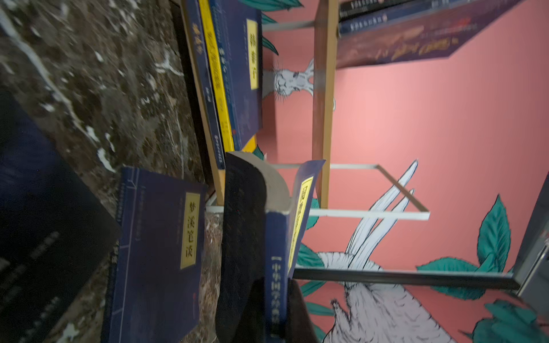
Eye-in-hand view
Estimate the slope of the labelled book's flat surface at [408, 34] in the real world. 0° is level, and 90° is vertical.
85 deg
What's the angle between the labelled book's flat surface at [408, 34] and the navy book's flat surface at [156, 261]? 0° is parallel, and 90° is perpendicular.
87 deg
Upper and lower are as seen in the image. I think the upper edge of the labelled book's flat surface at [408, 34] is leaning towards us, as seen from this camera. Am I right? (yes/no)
yes
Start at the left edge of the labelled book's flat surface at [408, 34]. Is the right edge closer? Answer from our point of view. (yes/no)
no
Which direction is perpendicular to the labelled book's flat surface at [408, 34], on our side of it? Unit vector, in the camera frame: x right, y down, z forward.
(0.11, 0.98, 0.14)
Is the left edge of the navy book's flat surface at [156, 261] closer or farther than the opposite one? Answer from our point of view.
closer
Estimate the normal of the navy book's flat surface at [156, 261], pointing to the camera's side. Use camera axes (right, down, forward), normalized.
(0.98, -0.03, -0.17)
